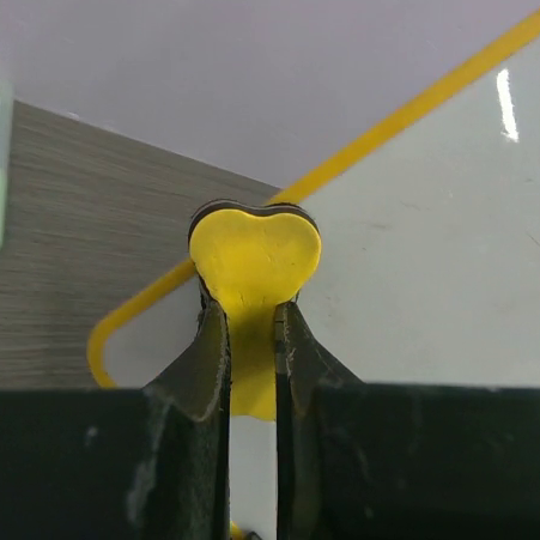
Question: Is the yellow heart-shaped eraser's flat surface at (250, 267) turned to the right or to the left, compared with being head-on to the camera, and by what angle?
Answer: 3 degrees right.

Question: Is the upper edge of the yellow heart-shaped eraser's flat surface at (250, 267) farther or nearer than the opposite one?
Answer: Nearer.

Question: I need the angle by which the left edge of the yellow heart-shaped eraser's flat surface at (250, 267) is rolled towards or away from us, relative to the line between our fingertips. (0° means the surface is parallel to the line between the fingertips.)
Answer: 5 degrees towards.

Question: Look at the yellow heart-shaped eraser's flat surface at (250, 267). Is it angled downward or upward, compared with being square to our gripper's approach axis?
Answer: Up.

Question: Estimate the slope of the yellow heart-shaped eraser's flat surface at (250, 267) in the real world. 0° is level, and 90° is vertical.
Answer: 58 degrees.

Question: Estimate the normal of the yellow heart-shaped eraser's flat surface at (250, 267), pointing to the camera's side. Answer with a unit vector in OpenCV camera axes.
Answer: [0.09, 0.21, -0.97]

